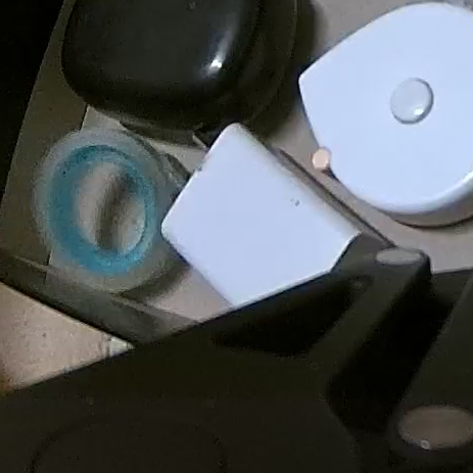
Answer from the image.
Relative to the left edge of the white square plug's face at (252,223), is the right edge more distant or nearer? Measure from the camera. nearer
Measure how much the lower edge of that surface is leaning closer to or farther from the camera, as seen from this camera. 13 deg closer
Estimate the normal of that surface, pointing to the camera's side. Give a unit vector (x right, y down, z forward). (-0.55, -0.17, -0.82)
